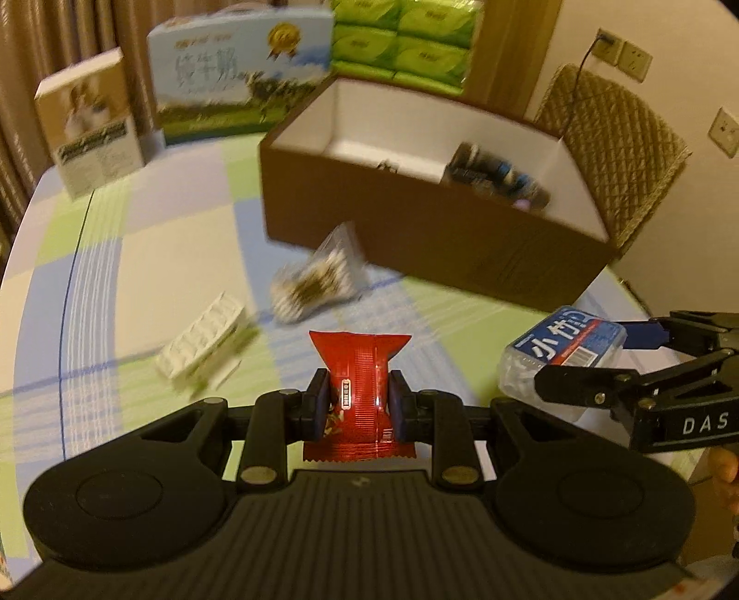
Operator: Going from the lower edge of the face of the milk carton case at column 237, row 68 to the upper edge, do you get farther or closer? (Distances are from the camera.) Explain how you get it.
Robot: Normal (right, down, forward): (0.25, 0.80, -0.55)
Result: closer
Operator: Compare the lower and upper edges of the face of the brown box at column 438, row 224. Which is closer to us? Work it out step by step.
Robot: Normal (right, down, forward): (-0.22, 0.78, -0.59)
Result: the upper edge
